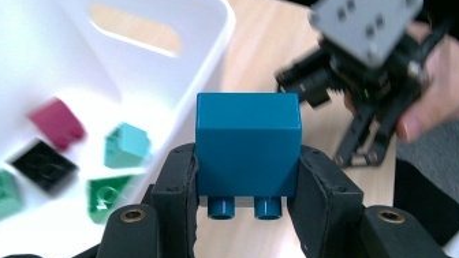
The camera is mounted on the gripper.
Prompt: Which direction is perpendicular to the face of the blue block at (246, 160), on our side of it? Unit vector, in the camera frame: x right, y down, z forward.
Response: (0.04, 0.23, -0.97)

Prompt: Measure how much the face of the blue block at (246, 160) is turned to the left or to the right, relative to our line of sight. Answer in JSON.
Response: {"direction": "right", "degrees": 6}

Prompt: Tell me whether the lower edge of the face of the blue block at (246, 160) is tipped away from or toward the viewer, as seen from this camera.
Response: away

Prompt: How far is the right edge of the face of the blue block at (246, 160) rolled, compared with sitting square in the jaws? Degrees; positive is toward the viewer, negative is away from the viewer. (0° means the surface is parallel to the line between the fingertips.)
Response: 0

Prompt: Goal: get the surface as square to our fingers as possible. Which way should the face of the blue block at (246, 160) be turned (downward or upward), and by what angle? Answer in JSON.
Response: {"turn": "down", "degrees": 1}

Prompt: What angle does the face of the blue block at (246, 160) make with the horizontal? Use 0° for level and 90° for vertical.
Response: 50°

